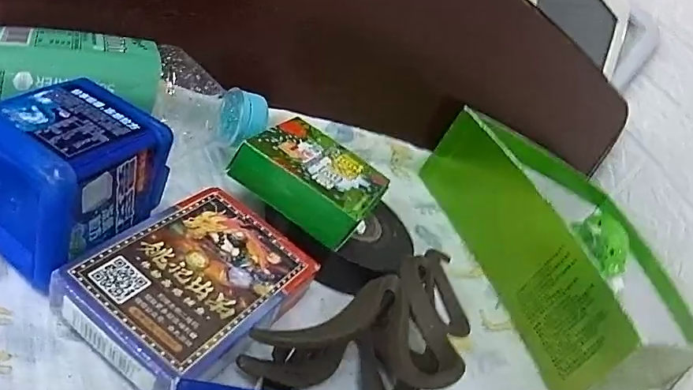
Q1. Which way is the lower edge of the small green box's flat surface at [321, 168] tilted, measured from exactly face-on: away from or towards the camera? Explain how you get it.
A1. Normal (right, down, forward): (0.49, -0.75, -0.44)
Result: towards

